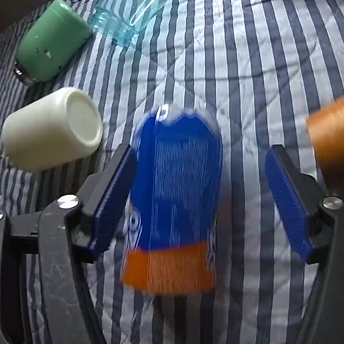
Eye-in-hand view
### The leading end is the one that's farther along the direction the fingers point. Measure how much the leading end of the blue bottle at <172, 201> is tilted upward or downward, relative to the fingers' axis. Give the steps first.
Ends: upper <180, 104>; lower <167, 297>
Axis, lower to upper (right, down, forward): [0.08, -0.99, 0.11]
Fingers: [0.09, -0.57, 0.82]
Result: 49 deg up

